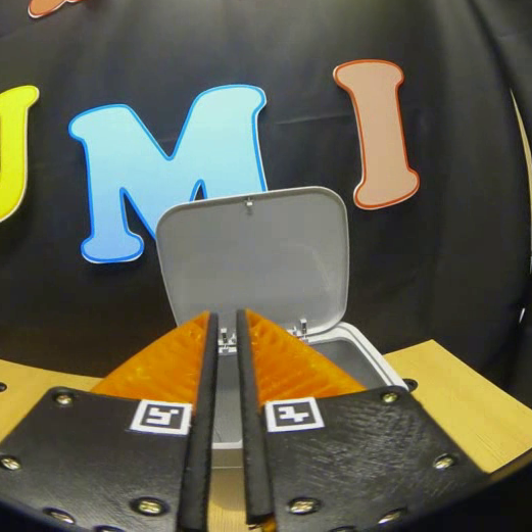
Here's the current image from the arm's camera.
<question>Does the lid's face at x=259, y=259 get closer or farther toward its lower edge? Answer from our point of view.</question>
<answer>farther</answer>
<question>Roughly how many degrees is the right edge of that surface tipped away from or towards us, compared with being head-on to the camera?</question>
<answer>away by 6 deg</answer>
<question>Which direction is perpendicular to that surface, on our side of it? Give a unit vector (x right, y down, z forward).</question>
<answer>(0.10, 0.44, -0.89)</answer>
